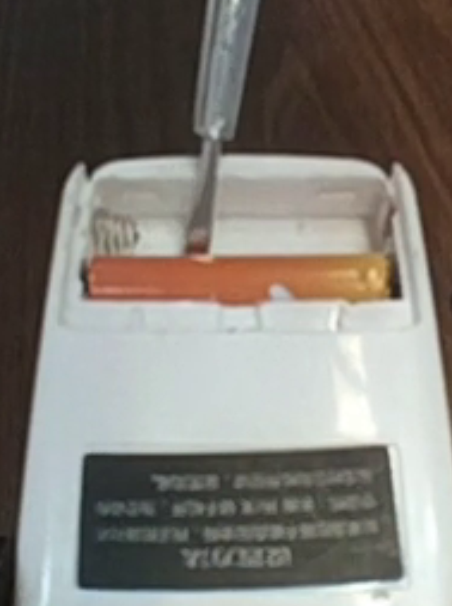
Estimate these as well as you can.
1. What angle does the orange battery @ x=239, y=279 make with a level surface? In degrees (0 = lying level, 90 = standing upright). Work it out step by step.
Ends: right x=391, y=275; left x=87, y=280
Axis, left to right (right, down, forward): [1.00, -0.02, 0.00]
Up: [-0.19, -0.51, -0.84]
Result: 11°
